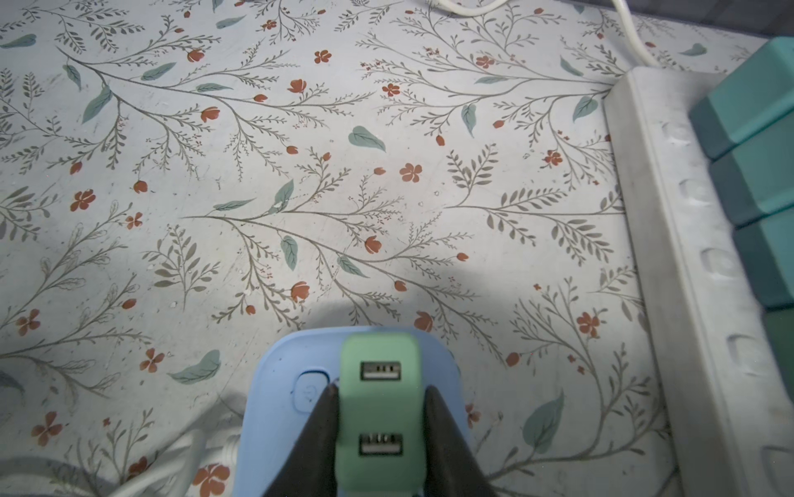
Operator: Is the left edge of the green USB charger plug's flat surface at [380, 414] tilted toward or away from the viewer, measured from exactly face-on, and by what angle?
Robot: 0°
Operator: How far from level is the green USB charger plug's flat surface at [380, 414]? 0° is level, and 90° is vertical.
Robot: 1°
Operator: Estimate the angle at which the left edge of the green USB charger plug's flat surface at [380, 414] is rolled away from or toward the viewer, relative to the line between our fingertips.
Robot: 1° away from the viewer
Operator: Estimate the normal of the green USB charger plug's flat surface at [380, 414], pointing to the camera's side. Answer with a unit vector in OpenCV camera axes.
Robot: x=0.05, y=-0.40, z=-0.91
